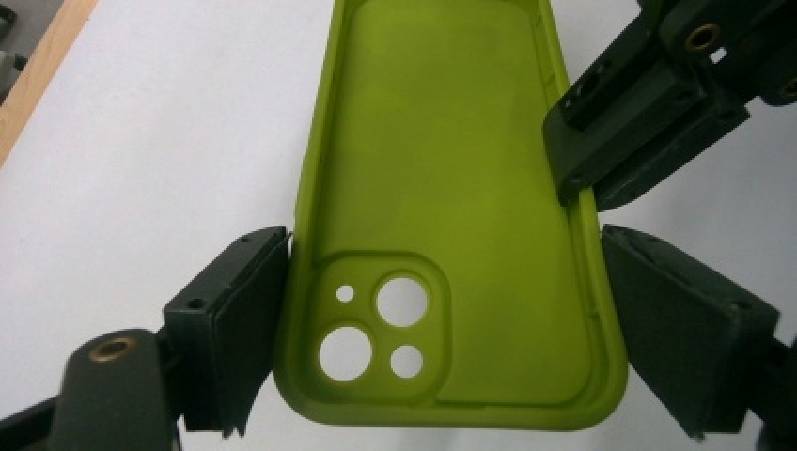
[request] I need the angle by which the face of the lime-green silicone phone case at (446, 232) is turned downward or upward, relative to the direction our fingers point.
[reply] 45 degrees up
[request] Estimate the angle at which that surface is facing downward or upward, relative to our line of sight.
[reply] 27 degrees up
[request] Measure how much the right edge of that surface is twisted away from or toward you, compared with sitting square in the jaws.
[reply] 1 degree toward
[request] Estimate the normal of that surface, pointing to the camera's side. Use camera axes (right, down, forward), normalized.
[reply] x=-0.01, y=-0.46, z=-0.89
